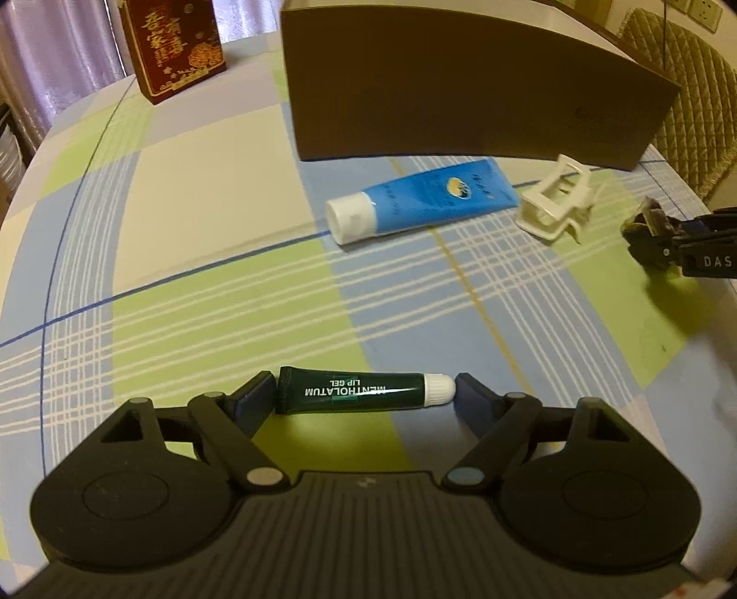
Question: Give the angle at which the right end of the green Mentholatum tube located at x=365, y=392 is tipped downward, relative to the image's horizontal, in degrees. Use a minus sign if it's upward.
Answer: -1

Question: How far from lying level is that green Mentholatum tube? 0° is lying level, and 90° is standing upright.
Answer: 3 degrees.

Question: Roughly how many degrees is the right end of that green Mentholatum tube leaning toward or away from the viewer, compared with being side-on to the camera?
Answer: 2 degrees toward the viewer.

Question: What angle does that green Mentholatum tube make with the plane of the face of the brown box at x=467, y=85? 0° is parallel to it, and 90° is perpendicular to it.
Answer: 6 degrees.

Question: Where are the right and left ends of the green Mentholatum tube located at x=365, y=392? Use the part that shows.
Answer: x=455, y=389 and x=275, y=391

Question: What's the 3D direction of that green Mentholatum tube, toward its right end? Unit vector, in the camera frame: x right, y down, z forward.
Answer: (1.00, -0.02, -0.02)

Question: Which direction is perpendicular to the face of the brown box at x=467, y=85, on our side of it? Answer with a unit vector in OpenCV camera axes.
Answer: (0.12, 0.88, -0.45)

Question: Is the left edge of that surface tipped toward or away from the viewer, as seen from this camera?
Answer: Toward the viewer.

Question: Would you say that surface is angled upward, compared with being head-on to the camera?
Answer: No.

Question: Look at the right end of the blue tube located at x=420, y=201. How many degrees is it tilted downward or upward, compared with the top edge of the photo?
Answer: 14 degrees upward.

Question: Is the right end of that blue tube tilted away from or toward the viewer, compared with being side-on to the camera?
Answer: Away from the viewer.

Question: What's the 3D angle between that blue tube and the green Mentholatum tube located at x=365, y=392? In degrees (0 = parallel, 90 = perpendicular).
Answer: 31 degrees.

